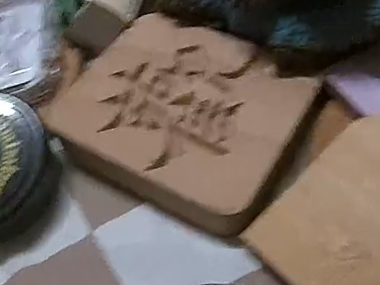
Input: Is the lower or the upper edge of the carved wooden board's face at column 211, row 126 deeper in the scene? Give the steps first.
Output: Normal (right, down, forward): x=-0.10, y=-0.57, z=-0.81
Result: The upper edge
